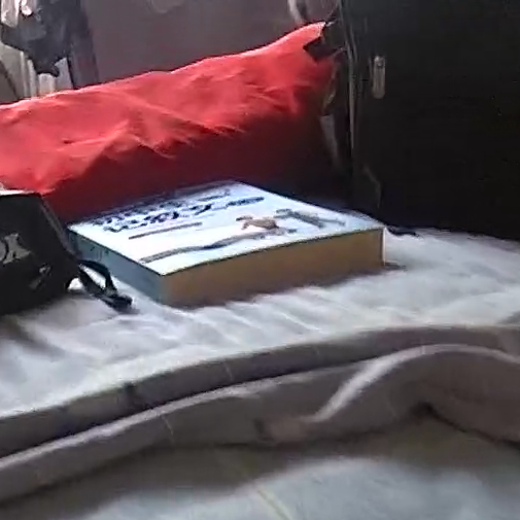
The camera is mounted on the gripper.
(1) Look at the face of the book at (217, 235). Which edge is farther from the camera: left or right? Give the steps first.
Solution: Normal (right, down, forward): x=-0.10, y=-0.95, z=-0.29
Result: left
